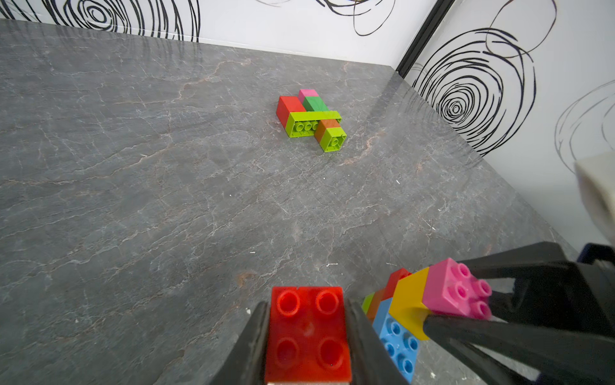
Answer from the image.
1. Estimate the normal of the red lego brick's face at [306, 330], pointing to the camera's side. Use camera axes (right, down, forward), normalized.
x=0.03, y=-0.67, z=-0.74
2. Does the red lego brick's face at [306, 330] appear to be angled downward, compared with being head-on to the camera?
no
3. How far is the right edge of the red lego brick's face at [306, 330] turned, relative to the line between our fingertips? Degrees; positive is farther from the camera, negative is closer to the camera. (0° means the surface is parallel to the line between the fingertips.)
1
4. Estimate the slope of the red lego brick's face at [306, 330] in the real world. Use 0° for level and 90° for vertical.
18°
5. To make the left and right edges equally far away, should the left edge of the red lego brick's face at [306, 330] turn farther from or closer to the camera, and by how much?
turn it farther from the camera by 1°
